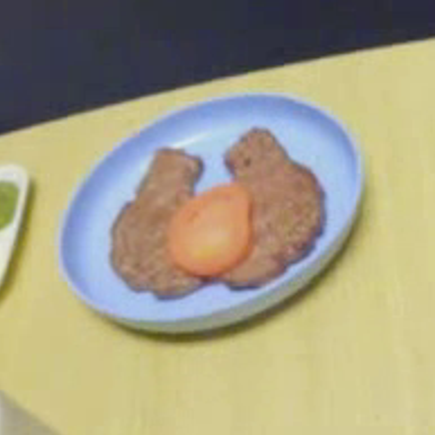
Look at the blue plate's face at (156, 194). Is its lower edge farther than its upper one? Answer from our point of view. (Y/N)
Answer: N
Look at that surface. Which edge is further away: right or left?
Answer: The left edge
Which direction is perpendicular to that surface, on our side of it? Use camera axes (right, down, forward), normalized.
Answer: x=-0.31, y=-0.64, z=-0.70
